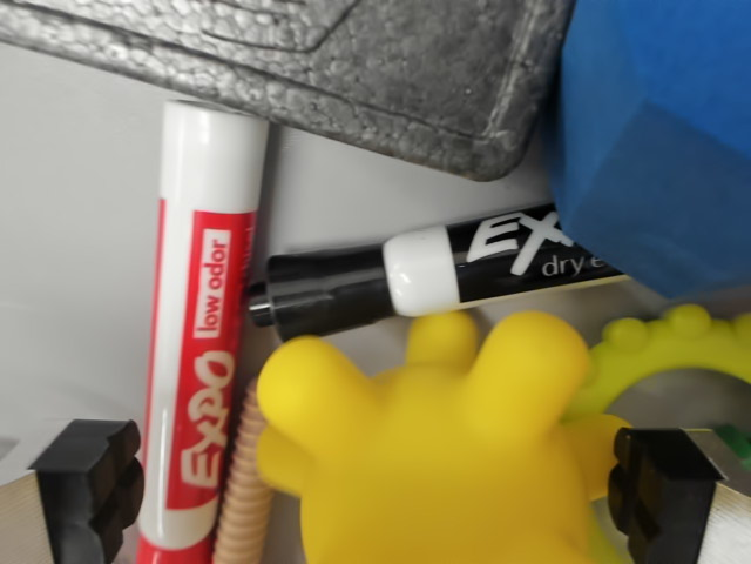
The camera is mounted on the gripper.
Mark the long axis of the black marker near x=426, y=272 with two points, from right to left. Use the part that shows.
x=613, y=235 and x=249, y=306
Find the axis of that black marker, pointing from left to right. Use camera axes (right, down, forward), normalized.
(0.97, -0.19, -0.12)
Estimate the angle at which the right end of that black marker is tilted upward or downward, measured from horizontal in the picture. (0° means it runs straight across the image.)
Up by 11°
